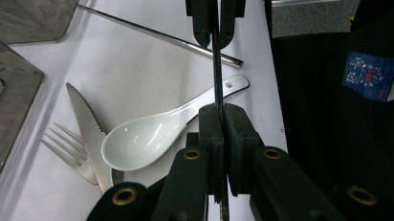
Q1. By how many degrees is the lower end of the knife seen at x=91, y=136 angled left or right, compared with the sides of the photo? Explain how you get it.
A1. Ends: lower x=109, y=190; upper x=72, y=82
Result: 19° right

